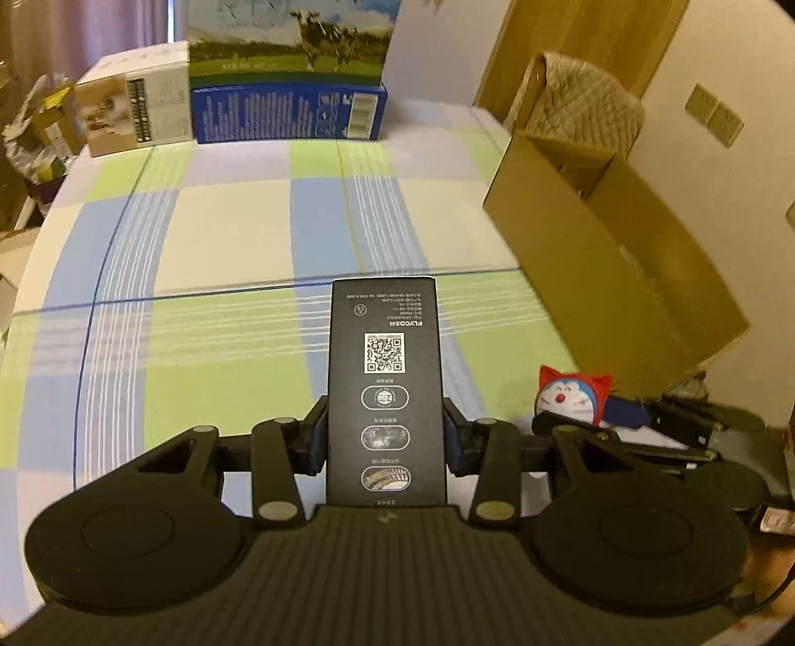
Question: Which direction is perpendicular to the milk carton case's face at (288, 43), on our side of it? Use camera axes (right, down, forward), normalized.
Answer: (0.24, 0.84, -0.49)

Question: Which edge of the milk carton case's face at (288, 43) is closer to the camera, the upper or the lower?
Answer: upper

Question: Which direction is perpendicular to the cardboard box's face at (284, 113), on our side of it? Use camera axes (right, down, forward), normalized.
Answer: (0.23, 0.83, -0.51)

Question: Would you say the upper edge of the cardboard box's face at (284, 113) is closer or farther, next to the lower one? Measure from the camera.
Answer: closer

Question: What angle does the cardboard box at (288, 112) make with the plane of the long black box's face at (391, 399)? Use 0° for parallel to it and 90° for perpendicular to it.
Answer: 11°

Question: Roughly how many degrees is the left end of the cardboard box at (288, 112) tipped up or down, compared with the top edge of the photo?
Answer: down by 2°

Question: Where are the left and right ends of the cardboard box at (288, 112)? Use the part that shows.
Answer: (191, 120) and (386, 113)

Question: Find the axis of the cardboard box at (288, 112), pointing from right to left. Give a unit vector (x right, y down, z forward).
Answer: (-0.96, 0.09, -0.28)

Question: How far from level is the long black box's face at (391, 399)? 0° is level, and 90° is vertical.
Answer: 14°

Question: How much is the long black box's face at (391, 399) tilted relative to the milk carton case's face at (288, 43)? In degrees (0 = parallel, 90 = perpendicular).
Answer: 84°

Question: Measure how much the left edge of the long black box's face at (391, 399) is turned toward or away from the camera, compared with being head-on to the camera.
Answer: toward by 1°

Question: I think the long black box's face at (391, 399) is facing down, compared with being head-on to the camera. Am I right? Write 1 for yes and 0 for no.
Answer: 0

